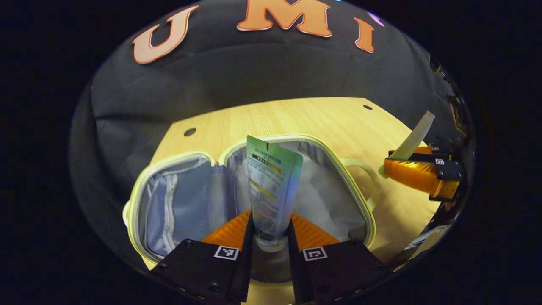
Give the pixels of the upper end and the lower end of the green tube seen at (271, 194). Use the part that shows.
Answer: (271, 135) and (271, 252)
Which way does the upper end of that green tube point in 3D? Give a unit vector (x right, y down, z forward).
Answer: [0.00, -0.96, -0.27]
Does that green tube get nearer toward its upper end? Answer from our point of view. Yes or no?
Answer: Yes
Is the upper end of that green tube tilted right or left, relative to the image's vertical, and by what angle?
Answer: 0°
